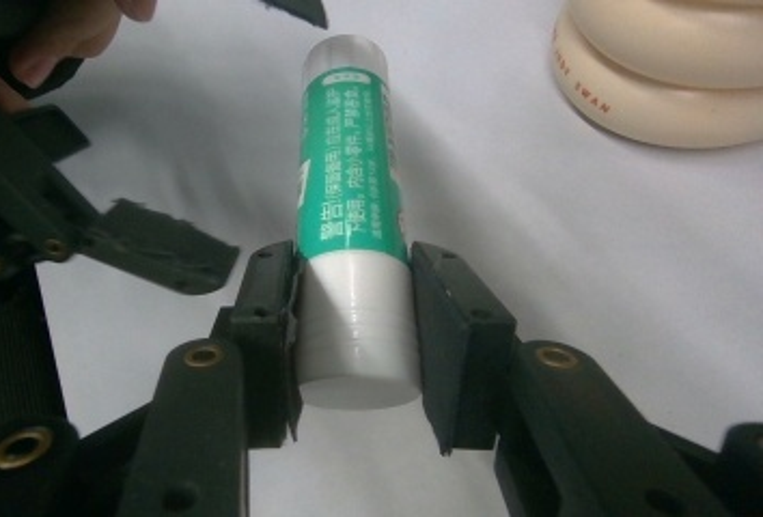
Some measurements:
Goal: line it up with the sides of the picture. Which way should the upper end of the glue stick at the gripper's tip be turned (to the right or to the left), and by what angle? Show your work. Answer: Ends: upper 339,37; lower 363,408
Result: Turn it right by 4 deg.
